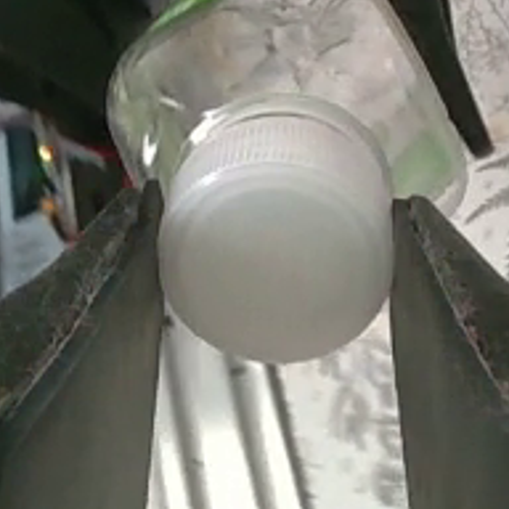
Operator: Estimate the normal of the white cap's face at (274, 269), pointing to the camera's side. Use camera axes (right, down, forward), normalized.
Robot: (-0.04, 0.52, -0.85)
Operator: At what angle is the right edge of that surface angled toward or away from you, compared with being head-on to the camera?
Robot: 1° toward me
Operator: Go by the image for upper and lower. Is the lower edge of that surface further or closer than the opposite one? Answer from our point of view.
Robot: further
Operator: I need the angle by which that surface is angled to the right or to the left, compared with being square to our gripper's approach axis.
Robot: 0°
